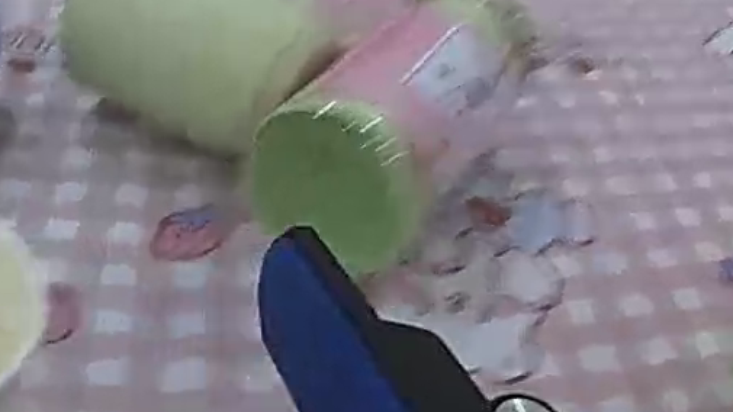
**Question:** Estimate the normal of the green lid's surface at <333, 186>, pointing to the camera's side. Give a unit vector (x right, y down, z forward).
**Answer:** x=-0.46, y=0.42, z=-0.78

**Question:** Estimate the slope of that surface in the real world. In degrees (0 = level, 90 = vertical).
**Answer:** 86°

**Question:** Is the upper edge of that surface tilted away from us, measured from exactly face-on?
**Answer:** No

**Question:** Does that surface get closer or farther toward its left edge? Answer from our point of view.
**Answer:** Farther

